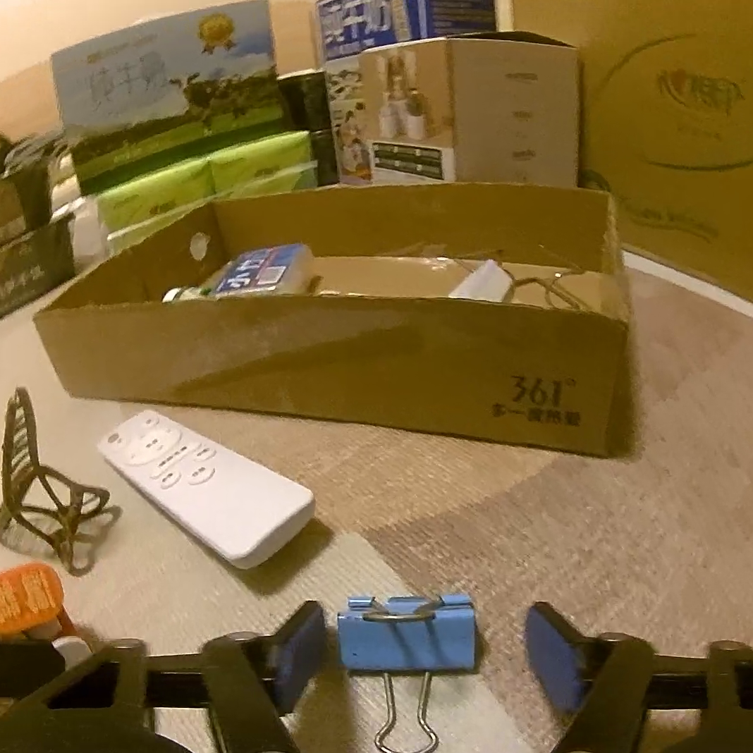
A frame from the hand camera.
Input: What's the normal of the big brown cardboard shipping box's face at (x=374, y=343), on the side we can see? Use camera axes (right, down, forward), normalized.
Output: (-0.33, 0.56, -0.76)
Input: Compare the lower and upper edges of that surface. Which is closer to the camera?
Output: The upper edge.
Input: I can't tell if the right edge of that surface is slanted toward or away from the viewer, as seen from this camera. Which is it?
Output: Toward the viewer.
